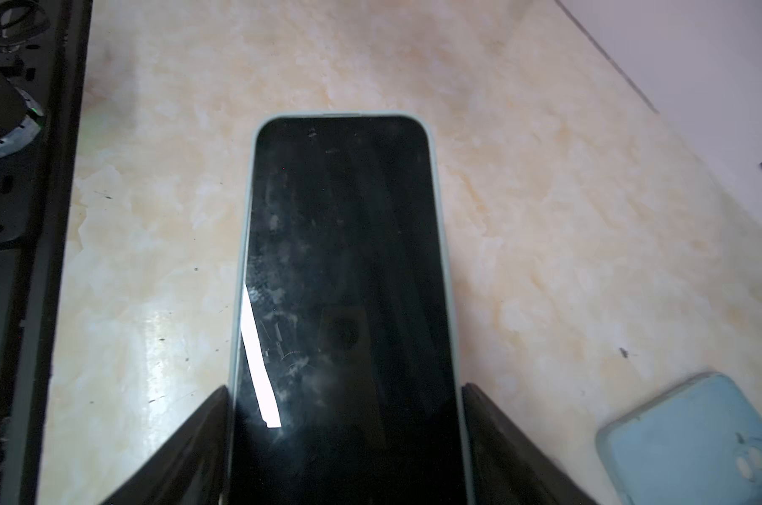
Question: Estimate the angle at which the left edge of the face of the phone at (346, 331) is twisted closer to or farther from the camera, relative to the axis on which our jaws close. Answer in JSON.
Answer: {"direction": "closer", "degrees": 2}

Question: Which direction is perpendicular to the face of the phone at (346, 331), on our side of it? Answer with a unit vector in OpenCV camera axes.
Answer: x=0.14, y=-0.31, z=-0.94

